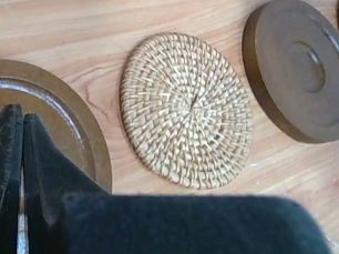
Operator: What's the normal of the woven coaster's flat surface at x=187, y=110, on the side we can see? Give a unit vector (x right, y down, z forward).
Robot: [0.63, -0.18, -0.76]
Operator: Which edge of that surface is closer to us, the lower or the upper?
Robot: lower
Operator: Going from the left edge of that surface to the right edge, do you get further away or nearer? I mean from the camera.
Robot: further away
